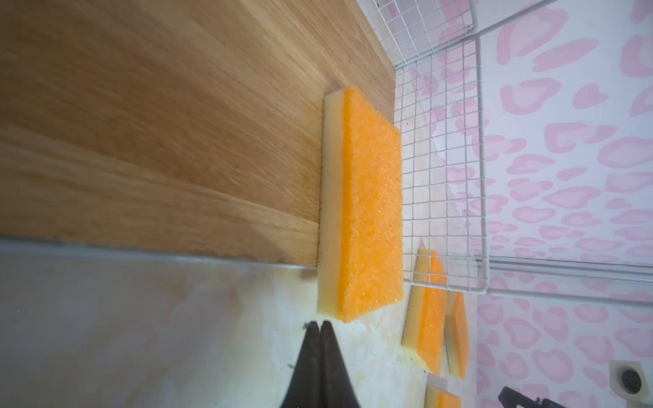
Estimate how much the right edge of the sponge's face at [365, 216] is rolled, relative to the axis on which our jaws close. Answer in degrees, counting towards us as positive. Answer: -48
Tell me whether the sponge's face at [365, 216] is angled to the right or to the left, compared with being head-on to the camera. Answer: Right.
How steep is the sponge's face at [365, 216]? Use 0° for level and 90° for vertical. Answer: 1 degree.
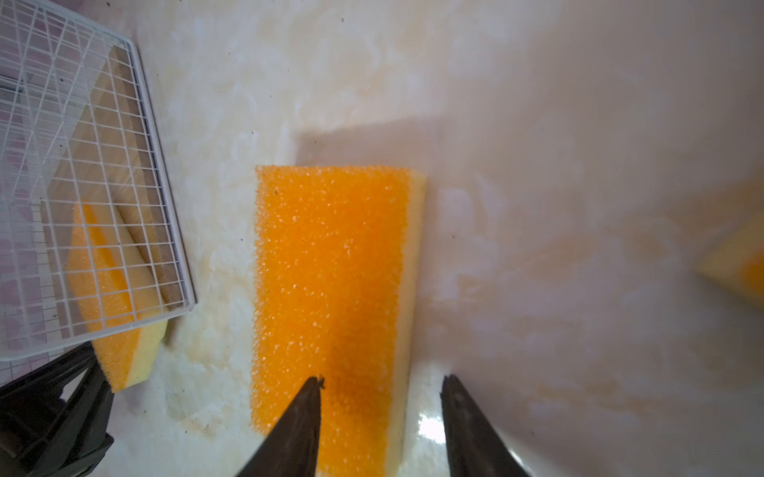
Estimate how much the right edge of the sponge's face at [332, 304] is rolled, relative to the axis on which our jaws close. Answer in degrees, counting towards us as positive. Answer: 28
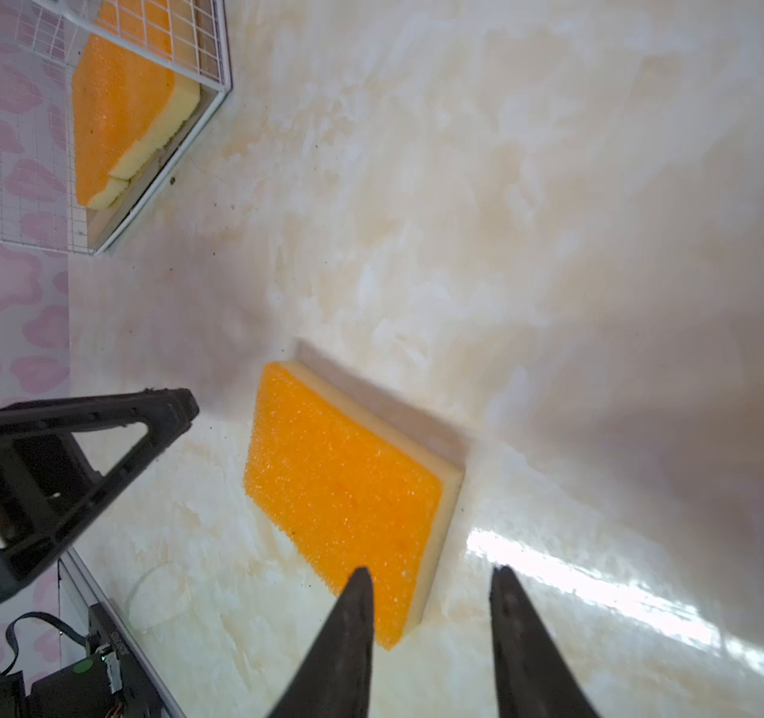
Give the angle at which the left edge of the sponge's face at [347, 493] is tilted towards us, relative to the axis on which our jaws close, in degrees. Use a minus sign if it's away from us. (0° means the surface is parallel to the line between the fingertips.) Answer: -39
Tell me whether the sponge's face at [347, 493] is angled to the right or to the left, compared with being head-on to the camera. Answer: Left.
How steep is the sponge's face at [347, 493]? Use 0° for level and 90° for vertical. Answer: 1 degree.
